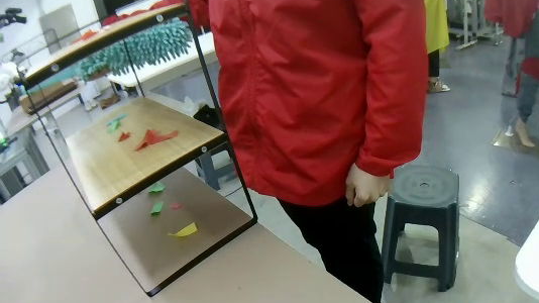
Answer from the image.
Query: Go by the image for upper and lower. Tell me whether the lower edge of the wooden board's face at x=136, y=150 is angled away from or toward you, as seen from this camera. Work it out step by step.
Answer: Normal (right, down, forward): [-0.23, -0.85, -0.47]
Result: toward me
